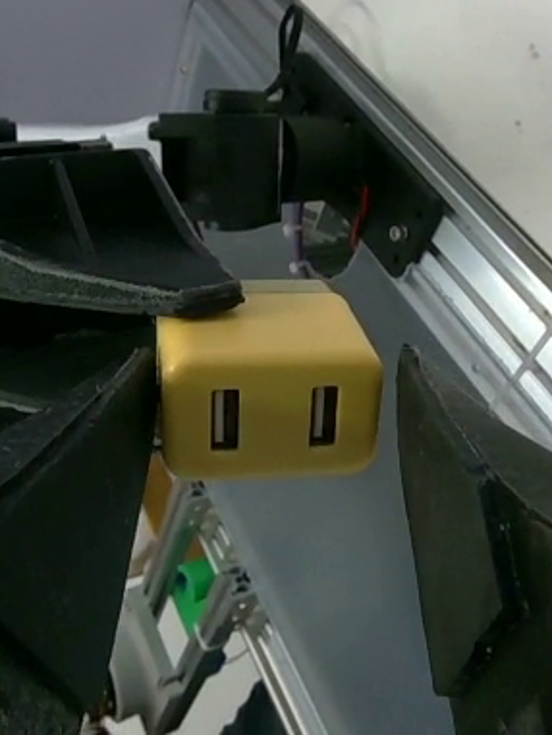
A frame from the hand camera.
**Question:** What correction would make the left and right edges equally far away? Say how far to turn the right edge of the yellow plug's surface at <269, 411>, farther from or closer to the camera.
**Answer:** Turn it closer to the camera by 7 degrees

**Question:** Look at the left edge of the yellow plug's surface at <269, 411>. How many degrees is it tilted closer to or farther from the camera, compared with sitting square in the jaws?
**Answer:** Closer to the camera by 10 degrees

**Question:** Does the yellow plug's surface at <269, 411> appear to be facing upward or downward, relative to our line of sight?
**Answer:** Downward

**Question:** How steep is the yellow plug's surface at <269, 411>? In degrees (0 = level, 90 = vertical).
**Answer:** 65 degrees

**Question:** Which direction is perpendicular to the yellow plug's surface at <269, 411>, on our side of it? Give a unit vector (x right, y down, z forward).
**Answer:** (0.13, 0.38, -0.92)

